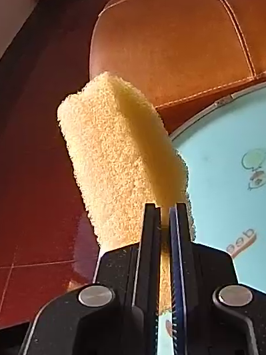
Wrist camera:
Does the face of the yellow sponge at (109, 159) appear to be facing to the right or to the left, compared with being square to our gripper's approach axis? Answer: to the left
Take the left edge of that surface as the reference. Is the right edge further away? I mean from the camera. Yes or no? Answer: no
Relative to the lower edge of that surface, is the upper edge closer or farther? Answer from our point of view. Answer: farther
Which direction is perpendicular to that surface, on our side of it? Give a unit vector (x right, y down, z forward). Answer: [-0.48, -0.16, -0.87]
